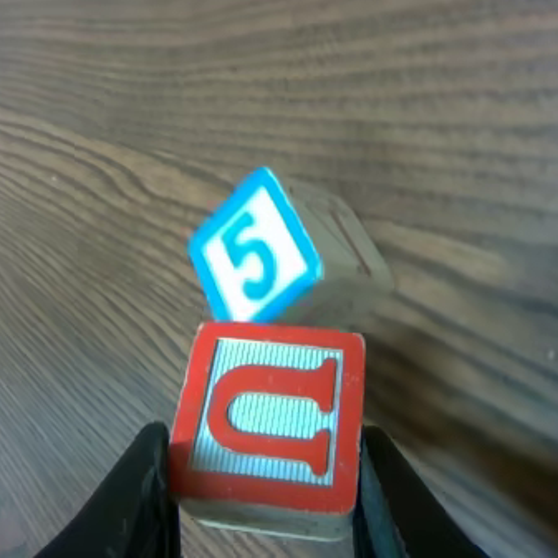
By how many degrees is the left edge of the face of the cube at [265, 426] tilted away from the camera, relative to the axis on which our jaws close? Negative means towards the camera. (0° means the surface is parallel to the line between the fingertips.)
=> 7
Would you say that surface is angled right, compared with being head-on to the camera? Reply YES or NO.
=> NO
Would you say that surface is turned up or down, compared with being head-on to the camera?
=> up
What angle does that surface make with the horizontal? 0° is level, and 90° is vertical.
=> 39°
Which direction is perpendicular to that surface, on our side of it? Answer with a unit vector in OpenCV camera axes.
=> [-0.13, -0.55, -0.83]
